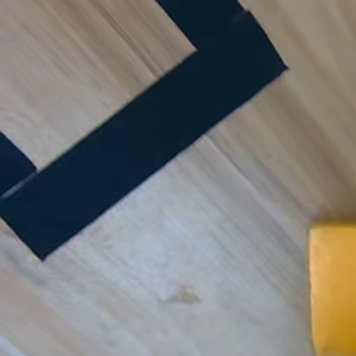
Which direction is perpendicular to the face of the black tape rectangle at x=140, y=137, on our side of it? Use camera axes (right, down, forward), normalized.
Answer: [-0.20, -0.01, -0.98]
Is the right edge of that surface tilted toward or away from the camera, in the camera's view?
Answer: Toward
